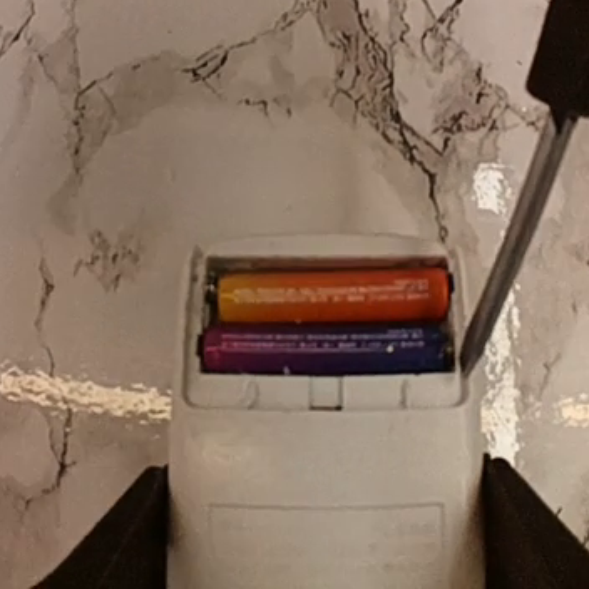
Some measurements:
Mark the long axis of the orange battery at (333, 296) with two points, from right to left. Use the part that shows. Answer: (449, 293) and (218, 297)
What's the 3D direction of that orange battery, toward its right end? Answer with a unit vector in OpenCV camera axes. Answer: (1.00, -0.01, -0.07)
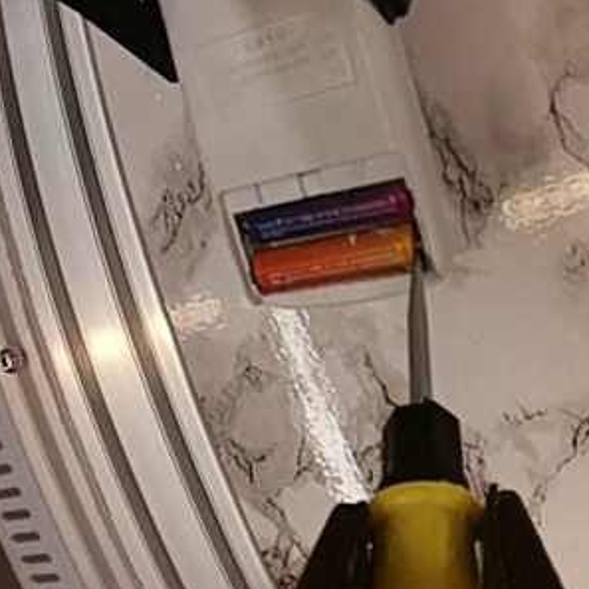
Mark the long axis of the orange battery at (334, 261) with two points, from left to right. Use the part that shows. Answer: (253, 275) and (415, 246)
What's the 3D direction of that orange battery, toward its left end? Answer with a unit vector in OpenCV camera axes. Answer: (-0.87, 0.14, 0.47)
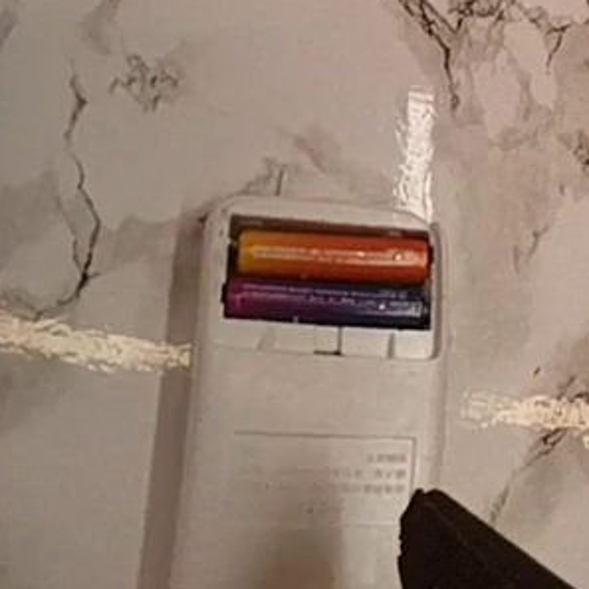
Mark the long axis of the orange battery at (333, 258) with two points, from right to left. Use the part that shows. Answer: (428, 263) and (237, 252)
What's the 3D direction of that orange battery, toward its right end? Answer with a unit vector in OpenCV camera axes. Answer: (0.98, 0.06, 0.17)
